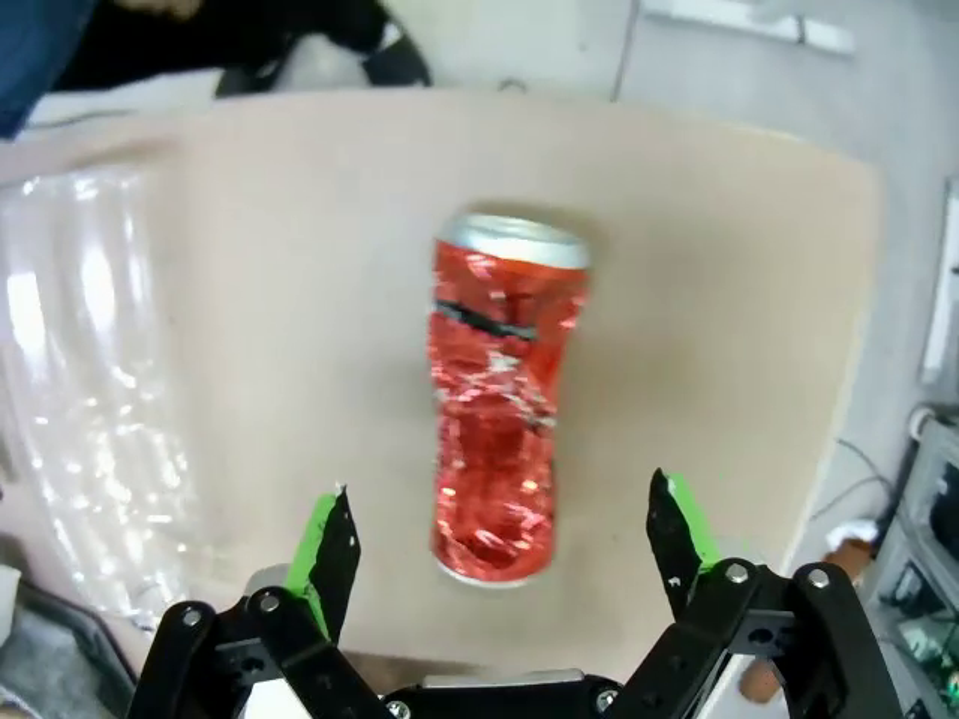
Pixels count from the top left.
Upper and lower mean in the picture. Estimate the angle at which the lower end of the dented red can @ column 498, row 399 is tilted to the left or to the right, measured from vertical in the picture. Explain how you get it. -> Ends: lower column 498, row 585; upper column 498, row 213
Result: 0°
